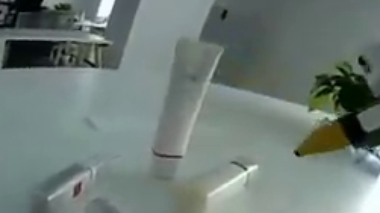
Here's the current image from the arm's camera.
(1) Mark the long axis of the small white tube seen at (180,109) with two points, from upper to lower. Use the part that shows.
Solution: (201,42) and (161,178)
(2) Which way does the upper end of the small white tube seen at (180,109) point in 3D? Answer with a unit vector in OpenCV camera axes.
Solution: [0.27, -0.94, -0.20]
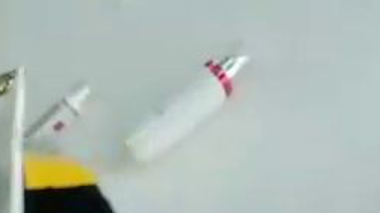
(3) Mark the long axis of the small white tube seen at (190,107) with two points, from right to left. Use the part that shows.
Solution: (243,53) and (132,155)
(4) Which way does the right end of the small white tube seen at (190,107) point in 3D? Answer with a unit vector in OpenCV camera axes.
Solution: [0.76, -0.65, 0.06]
